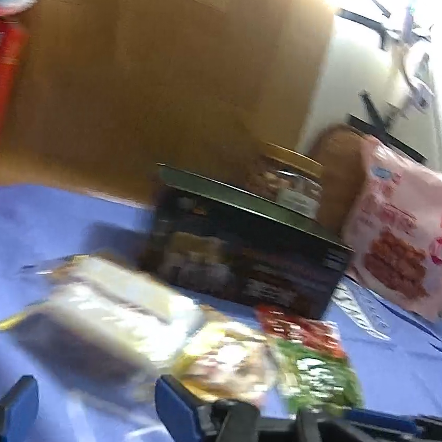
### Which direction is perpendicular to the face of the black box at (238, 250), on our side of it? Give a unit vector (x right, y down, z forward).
[0.22, 0.26, -0.94]

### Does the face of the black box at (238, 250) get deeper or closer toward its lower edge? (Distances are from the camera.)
deeper

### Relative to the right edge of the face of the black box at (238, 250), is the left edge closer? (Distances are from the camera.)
yep

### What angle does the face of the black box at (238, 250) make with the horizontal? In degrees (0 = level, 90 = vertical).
85 deg

